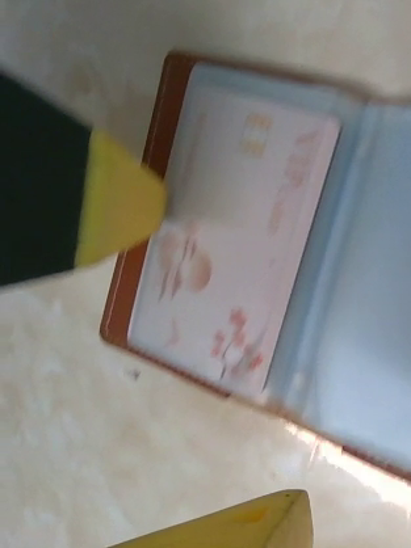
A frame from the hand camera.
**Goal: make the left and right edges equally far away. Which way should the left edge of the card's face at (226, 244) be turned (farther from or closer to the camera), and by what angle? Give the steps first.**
Normal (right, down, forward): (-0.67, -0.04, -0.74)
Result: turn it closer to the camera by 40 degrees

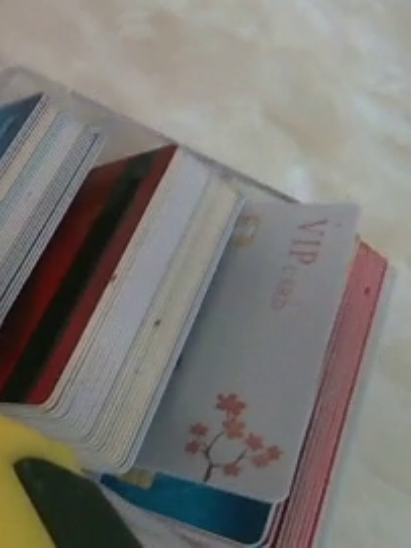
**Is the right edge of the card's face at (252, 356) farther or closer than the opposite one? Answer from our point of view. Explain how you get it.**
Normal (right, down, forward): (-0.24, -0.67, -0.70)
Result: closer

